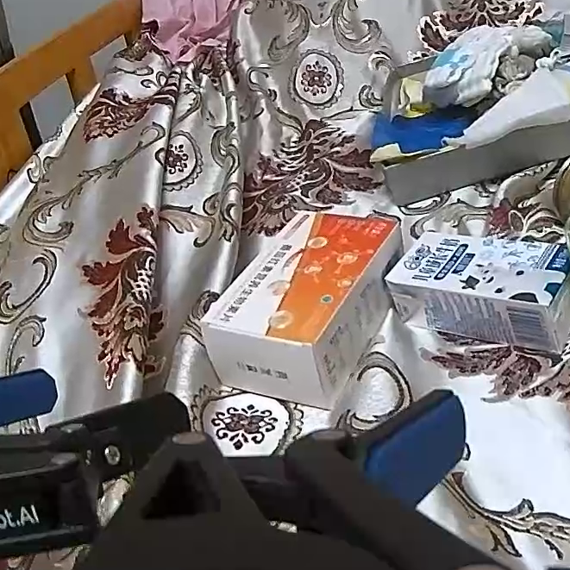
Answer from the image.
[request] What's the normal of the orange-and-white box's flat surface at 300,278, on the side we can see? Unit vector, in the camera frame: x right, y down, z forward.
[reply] x=-0.20, y=-0.82, z=-0.53
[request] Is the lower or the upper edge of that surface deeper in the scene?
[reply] upper
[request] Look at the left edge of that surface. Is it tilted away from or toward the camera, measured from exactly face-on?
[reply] away
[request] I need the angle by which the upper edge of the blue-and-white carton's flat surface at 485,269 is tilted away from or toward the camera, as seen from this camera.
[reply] 53° away
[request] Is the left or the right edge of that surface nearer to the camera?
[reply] right
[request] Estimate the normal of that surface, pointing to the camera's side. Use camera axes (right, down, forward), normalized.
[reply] x=-0.42, y=-0.76, z=-0.49
